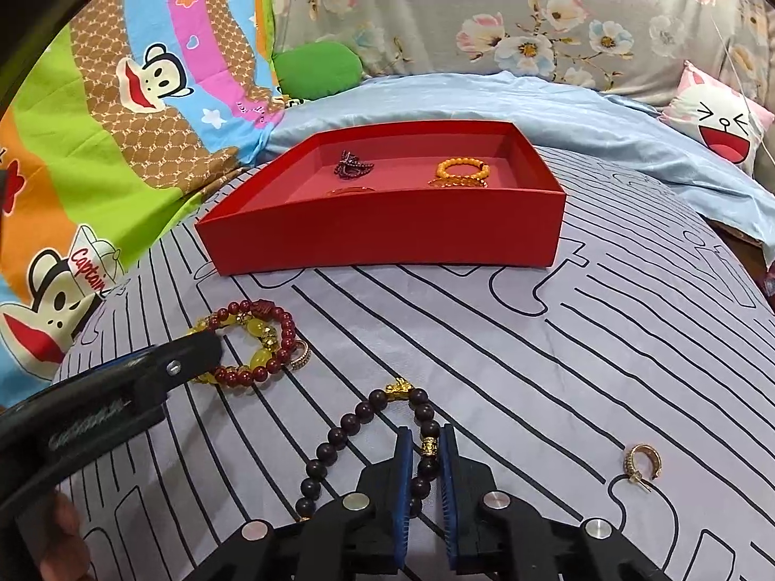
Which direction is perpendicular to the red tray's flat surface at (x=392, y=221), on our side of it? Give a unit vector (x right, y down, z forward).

[-0.17, 0.67, -0.72]

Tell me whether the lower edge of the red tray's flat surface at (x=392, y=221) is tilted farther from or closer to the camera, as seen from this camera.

Farther.

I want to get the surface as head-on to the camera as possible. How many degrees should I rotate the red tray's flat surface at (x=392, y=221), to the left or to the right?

Turn it right by 11°.

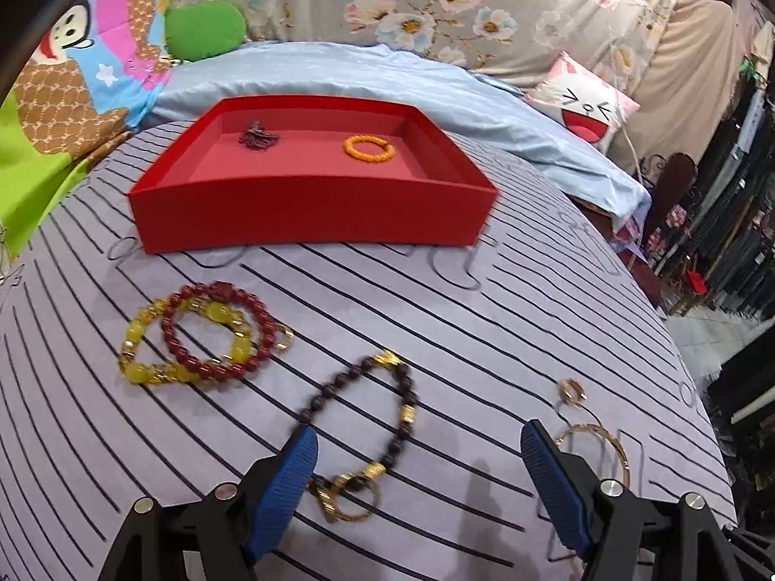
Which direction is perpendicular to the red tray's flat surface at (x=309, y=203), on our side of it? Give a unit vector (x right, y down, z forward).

[0.19, 0.76, -0.63]

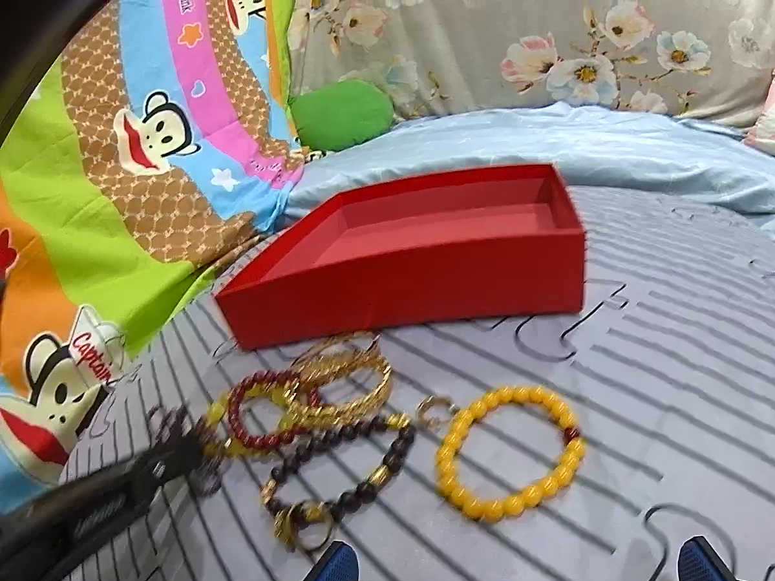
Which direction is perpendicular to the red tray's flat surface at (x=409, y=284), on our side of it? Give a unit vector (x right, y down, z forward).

[-0.23, 0.51, -0.83]

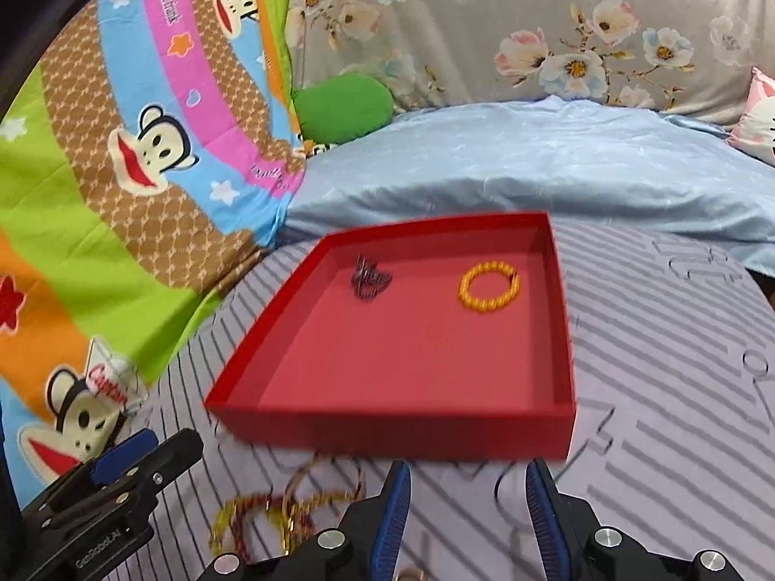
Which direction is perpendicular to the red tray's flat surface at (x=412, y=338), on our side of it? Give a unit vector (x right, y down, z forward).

[-0.28, -0.81, -0.52]

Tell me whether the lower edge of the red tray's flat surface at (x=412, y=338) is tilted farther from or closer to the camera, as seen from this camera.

Closer.

